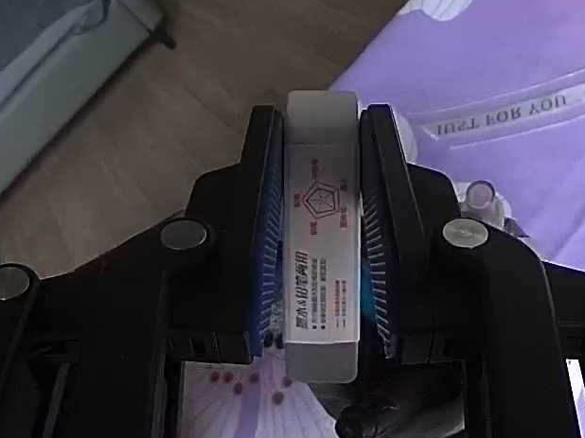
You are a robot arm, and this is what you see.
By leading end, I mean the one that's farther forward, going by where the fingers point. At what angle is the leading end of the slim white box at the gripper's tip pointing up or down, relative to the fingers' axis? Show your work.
Ends: upper (320,92); lower (326,384)
Axis, lower to upper (right, down, forward): (0.00, -0.98, 0.22)
Fingers: (0.04, -0.63, 0.78)
Result: 38 degrees up

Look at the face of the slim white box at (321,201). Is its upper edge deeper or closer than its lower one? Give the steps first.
Normal (right, down, forward): (-0.04, -0.25, -0.97)
Result: deeper

